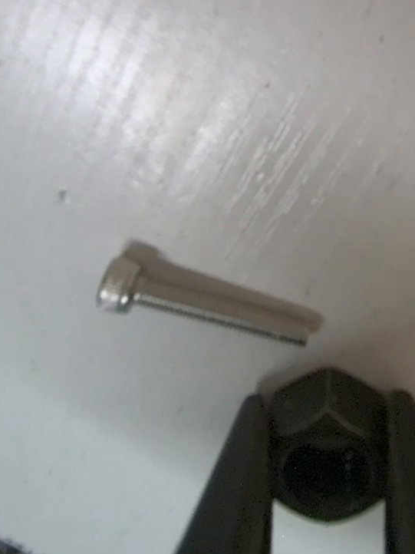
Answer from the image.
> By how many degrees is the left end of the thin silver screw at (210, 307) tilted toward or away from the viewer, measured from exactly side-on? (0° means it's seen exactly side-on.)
away by 4°
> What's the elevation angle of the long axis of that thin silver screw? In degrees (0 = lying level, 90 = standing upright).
2°
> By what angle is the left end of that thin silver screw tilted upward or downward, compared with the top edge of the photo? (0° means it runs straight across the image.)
up by 14°
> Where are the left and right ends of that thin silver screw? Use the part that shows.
(101, 280) and (313, 332)
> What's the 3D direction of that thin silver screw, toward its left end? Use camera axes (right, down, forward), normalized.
[-0.96, -0.25, 0.09]
